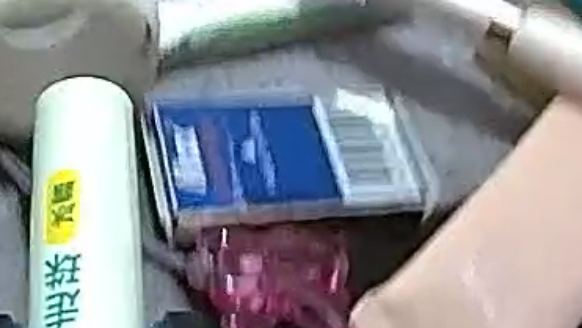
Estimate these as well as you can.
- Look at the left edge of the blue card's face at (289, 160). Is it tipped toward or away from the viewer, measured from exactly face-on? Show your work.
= Normal (right, down, forward): (0.21, -0.65, -0.73)
Result: Toward the viewer.
